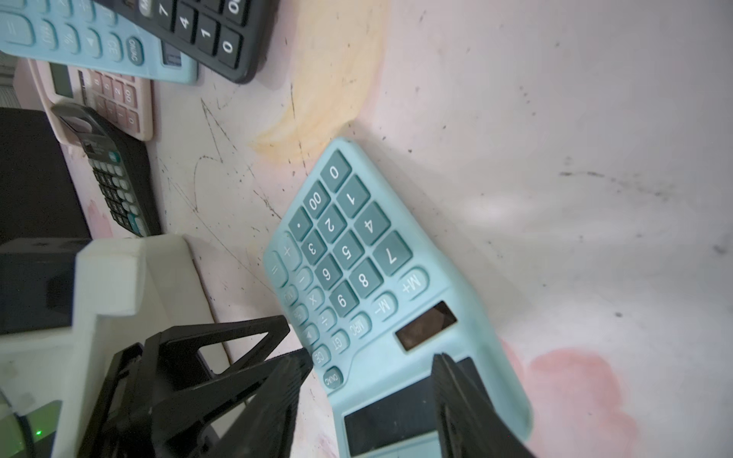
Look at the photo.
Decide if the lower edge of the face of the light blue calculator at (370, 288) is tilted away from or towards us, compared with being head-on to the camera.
Away.
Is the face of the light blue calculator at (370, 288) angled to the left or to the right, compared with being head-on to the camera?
Left.
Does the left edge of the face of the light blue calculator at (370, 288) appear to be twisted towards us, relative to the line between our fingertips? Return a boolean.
False
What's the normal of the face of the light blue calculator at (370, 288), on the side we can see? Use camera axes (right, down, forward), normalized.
x=-0.58, y=0.14, z=-0.80
